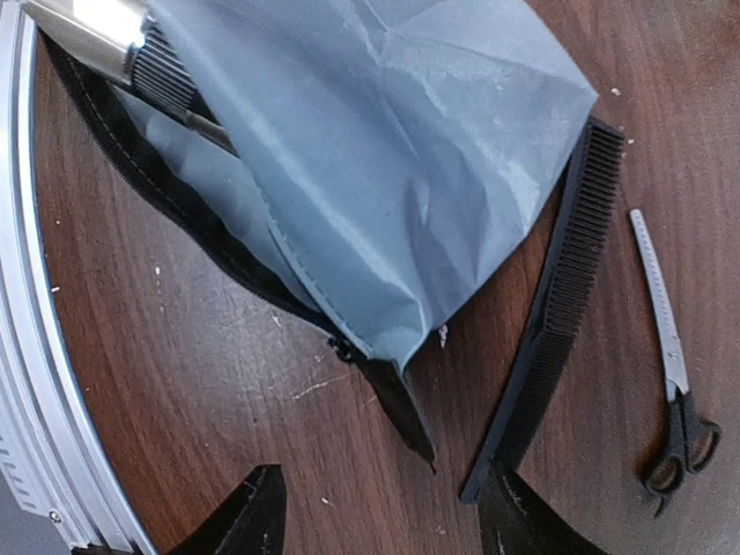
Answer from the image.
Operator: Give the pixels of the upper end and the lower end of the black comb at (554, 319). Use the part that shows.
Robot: (604, 121) and (473, 507)
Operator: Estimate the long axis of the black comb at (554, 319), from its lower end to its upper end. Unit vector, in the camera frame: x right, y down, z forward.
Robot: [0.27, -0.95, -0.14]
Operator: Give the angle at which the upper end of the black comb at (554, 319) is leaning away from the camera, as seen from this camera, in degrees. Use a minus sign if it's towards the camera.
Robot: -8
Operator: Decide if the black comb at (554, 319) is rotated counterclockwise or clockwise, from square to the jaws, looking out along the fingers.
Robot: Clockwise.
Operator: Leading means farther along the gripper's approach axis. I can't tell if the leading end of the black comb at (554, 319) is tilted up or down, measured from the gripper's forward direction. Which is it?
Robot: Up.
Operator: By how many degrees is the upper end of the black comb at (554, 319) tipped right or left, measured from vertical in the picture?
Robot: 19 degrees right.
